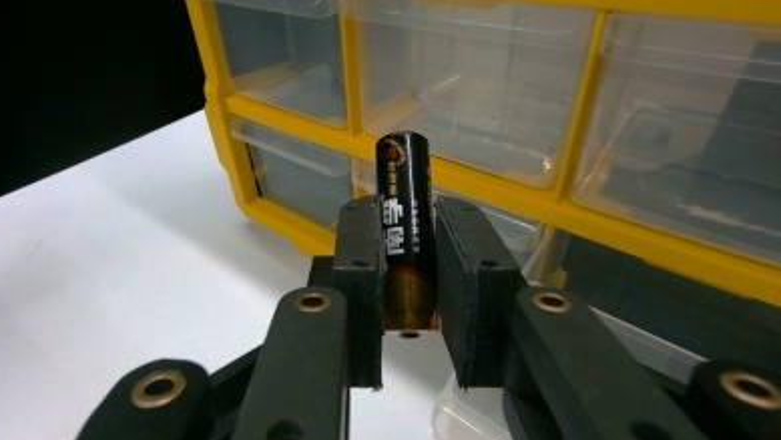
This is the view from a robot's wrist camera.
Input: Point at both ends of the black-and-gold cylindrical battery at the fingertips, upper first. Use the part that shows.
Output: (400, 133) and (415, 330)
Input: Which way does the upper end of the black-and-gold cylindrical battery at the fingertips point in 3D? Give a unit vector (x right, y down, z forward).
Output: [-0.07, -0.99, 0.12]
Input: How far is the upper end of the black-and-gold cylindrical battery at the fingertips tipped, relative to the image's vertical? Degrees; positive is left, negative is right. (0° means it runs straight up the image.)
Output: 4
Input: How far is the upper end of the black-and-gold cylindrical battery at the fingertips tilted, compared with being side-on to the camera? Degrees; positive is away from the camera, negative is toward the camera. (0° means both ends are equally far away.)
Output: 6
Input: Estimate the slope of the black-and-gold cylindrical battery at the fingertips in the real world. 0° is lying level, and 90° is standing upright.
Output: 44°
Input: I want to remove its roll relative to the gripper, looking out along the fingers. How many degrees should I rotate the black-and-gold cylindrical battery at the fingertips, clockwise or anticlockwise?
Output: Turn it 4° clockwise
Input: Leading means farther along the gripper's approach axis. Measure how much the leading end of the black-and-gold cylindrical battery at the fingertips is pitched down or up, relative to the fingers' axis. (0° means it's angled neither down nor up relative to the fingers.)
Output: 63° up
